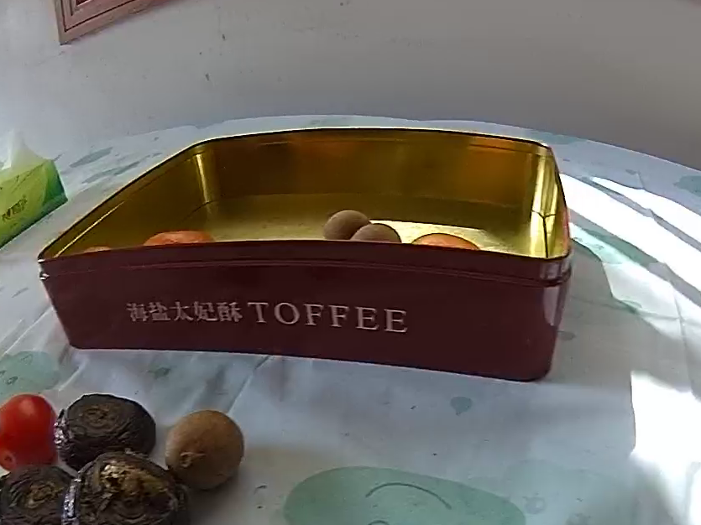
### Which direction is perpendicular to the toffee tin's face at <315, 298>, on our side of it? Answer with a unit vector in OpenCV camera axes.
(-0.26, 0.43, -0.86)

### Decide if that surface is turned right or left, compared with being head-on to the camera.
Left

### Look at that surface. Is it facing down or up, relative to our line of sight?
Down

